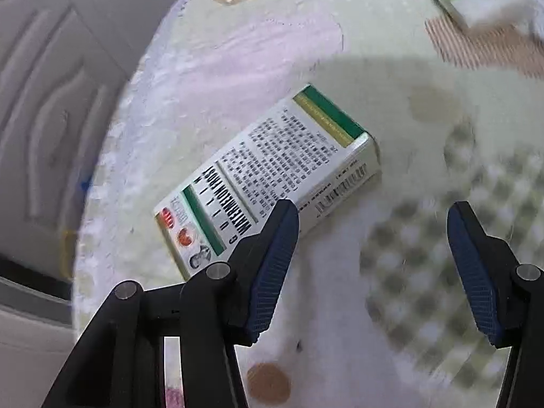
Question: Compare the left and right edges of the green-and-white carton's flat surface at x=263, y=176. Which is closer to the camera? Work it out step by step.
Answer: Normal (right, down, forward): [-0.38, -0.33, -0.87]
Result: the right edge

